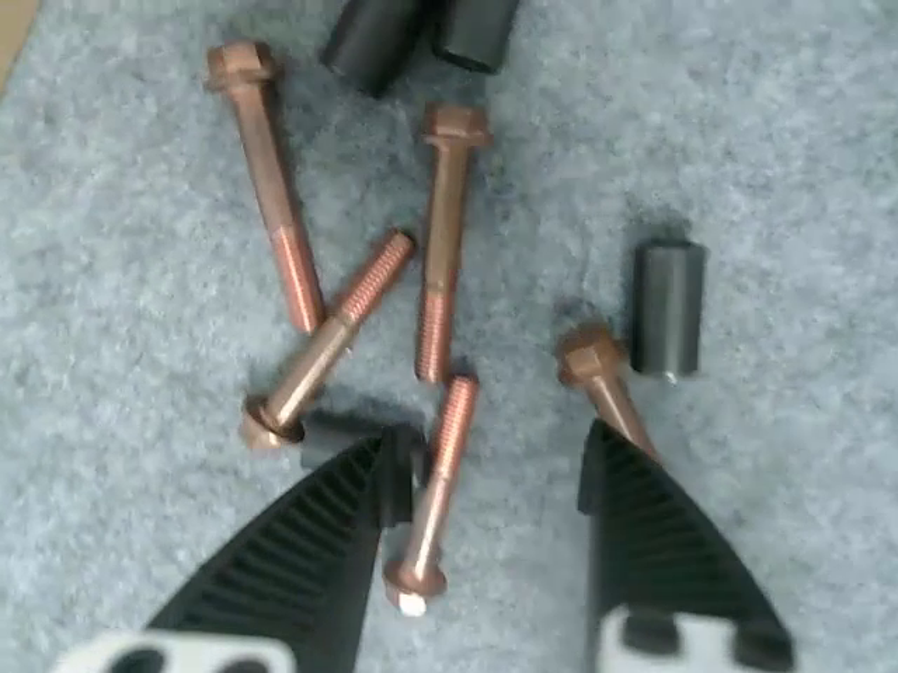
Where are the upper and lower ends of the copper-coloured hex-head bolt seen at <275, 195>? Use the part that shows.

<229, 43> and <315, 330>

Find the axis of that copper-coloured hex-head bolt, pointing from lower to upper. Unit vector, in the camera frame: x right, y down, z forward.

[-0.20, -0.91, -0.35]

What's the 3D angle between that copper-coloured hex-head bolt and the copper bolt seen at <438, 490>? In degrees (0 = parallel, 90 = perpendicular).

27°.

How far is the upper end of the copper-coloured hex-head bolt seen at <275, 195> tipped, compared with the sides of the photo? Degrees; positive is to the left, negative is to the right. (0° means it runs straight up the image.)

17

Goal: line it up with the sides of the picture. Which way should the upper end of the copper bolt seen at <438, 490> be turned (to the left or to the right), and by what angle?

Turn it 14° to the left.

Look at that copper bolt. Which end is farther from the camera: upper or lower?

The lower end.

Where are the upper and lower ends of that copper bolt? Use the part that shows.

<468, 377> and <406, 614>

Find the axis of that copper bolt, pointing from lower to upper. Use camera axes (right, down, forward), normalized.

[0.24, -0.95, -0.21]

